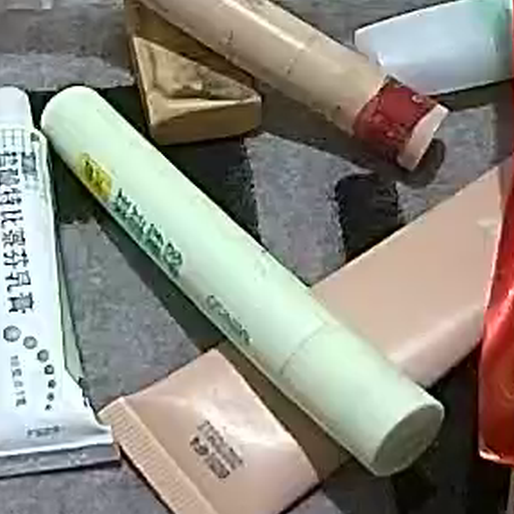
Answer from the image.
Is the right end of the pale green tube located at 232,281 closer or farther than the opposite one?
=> Closer.
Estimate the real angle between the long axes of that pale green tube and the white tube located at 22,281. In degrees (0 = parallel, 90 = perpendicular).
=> 28 degrees.
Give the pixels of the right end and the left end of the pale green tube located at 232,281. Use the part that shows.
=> 422,453 and 52,98
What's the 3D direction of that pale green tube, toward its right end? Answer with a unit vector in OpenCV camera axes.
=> x=0.59, y=0.55, z=-0.59
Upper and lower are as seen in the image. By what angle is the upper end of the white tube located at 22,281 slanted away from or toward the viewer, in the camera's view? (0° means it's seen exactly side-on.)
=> 32 degrees away.
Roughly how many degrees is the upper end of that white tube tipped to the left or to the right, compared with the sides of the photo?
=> 6 degrees left.
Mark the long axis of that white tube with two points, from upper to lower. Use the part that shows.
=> 7,87 and 45,474
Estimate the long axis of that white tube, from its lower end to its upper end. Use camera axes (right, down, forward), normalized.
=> x=-0.20, y=-0.84, z=0.51
